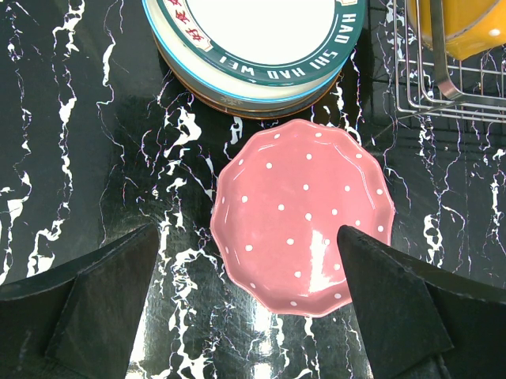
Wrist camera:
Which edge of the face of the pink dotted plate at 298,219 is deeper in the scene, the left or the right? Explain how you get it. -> Normal (right, down, forward): (0.24, -0.08, -0.97)
Result: The right edge
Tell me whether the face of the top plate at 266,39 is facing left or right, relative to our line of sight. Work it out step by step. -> Normal (right, down, forward): (0.23, -0.21, -0.95)
Result: Right
